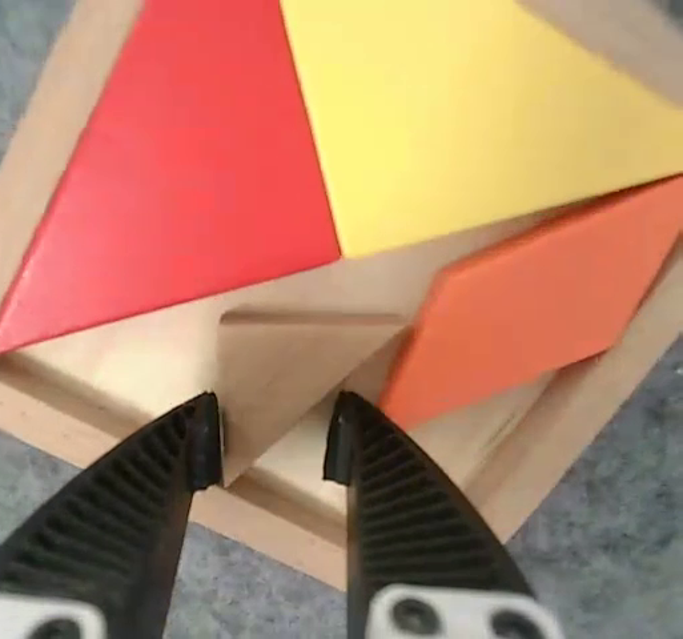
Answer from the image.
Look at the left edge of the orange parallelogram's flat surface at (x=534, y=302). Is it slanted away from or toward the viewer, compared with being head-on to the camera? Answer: toward
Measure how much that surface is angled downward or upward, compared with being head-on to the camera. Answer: 17° down
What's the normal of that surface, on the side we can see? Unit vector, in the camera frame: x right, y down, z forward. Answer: [0.11, 0.30, -0.95]
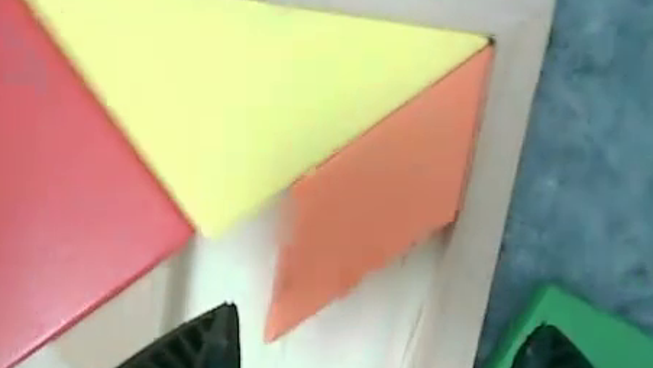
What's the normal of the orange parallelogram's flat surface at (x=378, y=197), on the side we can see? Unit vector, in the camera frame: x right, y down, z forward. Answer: [0.05, 0.11, -0.99]
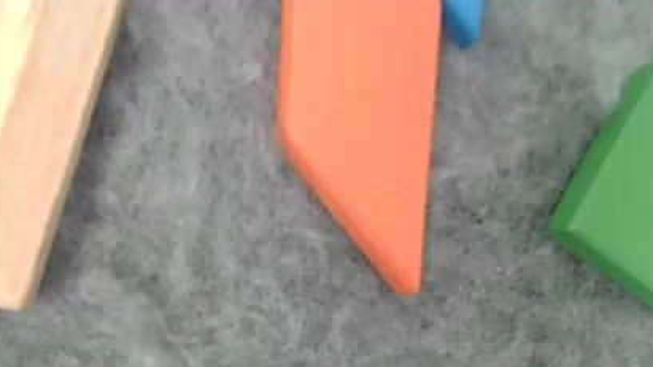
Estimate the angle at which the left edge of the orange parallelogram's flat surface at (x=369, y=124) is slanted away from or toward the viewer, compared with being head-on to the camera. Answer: 20° toward
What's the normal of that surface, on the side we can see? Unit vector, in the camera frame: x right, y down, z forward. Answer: [0.29, -0.14, -0.95]
